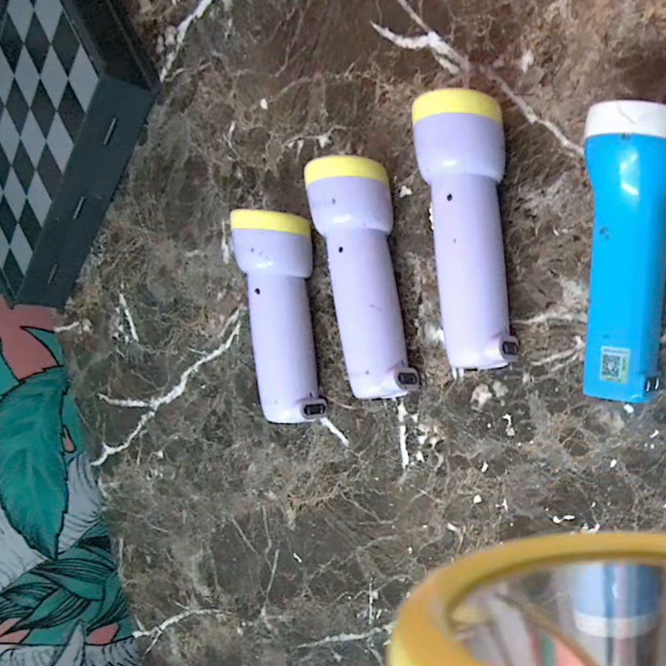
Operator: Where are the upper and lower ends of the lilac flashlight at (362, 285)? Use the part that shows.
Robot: (339, 156) and (382, 398)
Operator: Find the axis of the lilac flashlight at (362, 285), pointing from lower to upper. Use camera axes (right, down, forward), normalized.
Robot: (-0.14, -0.99, 0.08)
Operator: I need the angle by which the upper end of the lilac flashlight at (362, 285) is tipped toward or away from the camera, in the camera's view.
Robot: Away from the camera by 8°.
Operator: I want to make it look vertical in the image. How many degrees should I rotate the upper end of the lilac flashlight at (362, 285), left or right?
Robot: Turn it right by 10°.
